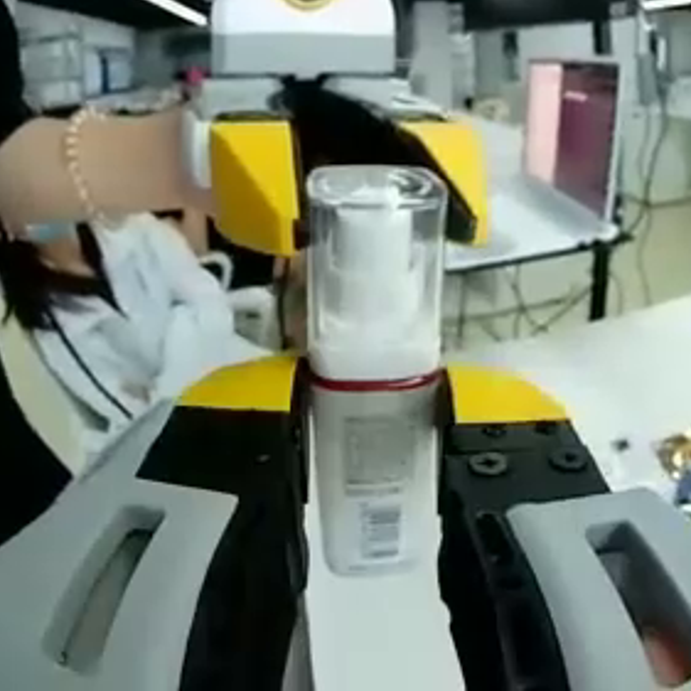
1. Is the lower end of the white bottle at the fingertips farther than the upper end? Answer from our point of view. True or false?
true
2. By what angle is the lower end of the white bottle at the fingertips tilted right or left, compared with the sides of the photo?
2° left
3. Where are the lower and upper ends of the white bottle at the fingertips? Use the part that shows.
x=368, y=575 and x=381, y=168
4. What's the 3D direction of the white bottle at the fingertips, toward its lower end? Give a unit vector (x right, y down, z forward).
[-0.01, 0.89, 0.46]
